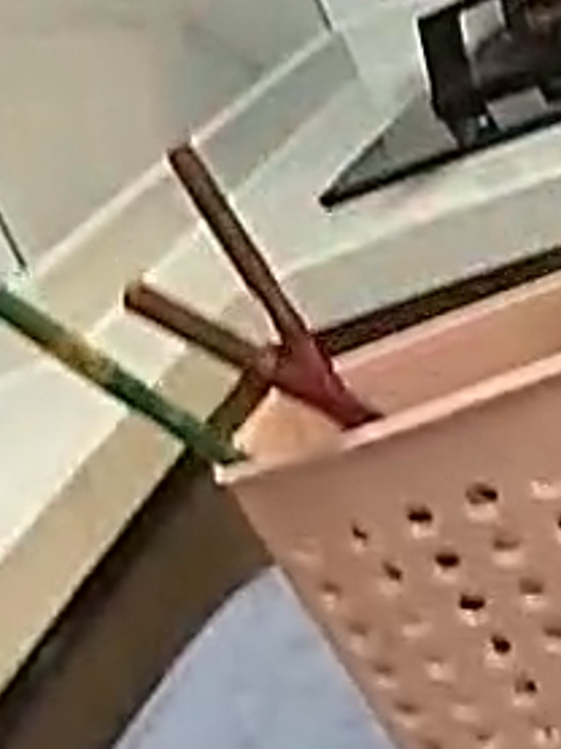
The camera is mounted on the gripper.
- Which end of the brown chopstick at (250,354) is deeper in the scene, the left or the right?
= the right end
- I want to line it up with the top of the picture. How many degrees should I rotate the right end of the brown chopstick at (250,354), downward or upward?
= turn it upward by 26 deg
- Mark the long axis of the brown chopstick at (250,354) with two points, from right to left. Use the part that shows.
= (377,416) and (124,291)
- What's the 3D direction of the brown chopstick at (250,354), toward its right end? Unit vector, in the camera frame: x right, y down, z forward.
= [0.86, 0.41, 0.30]
